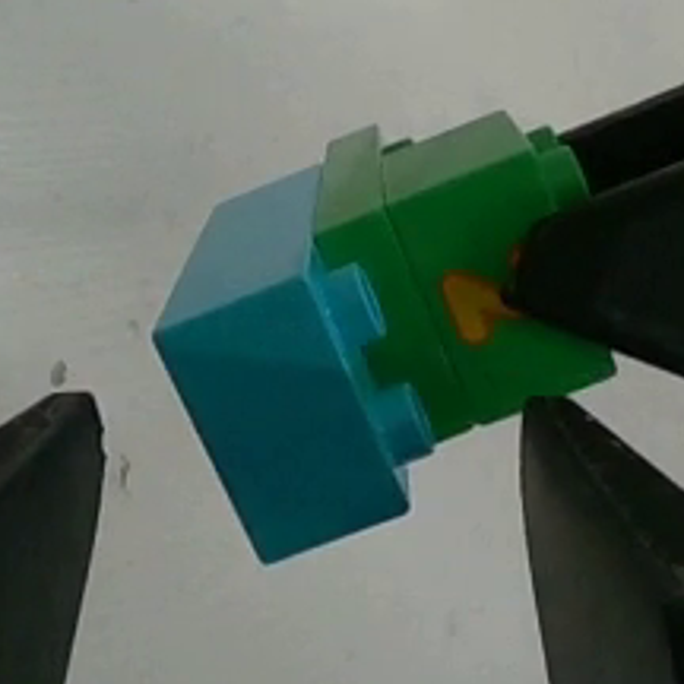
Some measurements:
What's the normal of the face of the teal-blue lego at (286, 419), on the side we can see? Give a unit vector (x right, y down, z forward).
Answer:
x=-0.03, y=0.31, z=-0.95
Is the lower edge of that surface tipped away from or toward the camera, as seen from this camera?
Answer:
away
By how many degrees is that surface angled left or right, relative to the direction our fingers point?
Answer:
0°
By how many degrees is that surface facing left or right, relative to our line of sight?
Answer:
left by 4°
